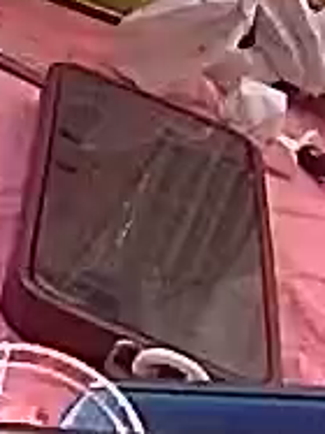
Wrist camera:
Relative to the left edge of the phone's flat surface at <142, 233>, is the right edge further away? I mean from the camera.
Yes.
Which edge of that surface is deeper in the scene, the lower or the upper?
Upper.
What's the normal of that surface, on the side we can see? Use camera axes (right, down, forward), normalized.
x=0.39, y=-0.84, z=-0.38
